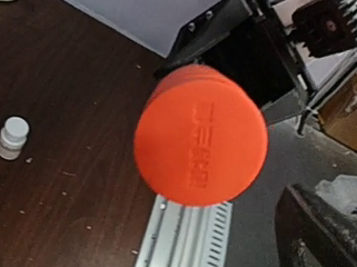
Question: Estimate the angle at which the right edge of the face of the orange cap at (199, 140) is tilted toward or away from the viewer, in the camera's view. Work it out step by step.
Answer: Normal (right, down, forward): (-0.05, 0.27, -0.96)
Result: 0°

